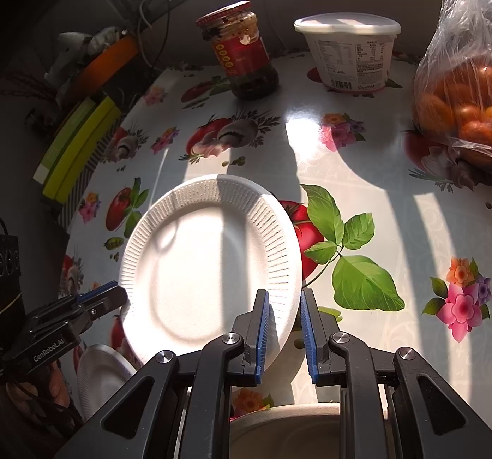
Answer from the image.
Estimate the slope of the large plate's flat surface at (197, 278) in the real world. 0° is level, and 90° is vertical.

2°

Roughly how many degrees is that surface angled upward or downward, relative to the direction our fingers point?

35° up

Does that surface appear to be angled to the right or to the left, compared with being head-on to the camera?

left

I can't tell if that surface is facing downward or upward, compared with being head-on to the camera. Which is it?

up

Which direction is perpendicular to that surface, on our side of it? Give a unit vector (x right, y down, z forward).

x=-0.42, y=-0.37, z=-0.83

